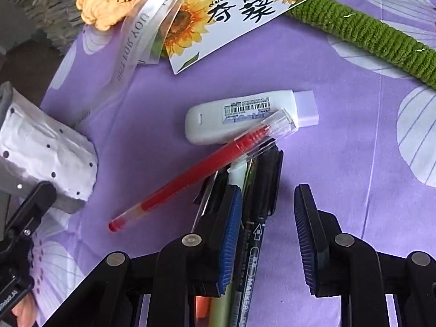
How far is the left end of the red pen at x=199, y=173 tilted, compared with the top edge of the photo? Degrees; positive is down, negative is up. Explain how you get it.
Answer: Ends: left x=109, y=227; right x=291, y=117
Result: 31
